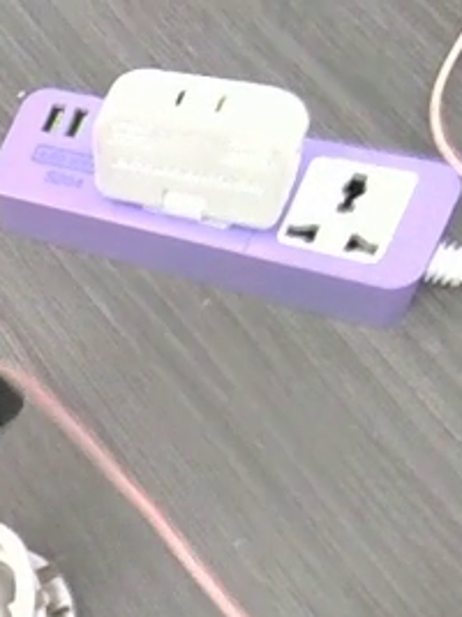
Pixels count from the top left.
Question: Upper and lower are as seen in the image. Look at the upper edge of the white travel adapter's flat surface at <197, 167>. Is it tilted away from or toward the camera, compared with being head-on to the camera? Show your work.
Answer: Normal (right, down, forward): [-0.29, 0.84, -0.47]
Result: Toward.

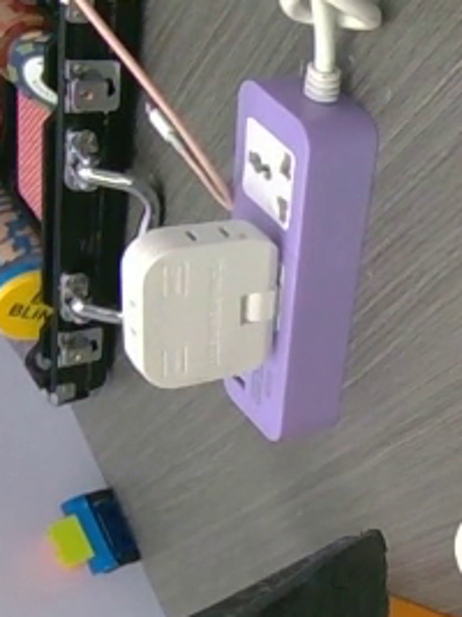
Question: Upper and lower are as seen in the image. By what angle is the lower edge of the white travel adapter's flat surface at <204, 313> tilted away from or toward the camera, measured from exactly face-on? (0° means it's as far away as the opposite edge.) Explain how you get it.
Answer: Normal (right, down, forward): [0.44, 0.50, -0.75]
Result: 34° away.

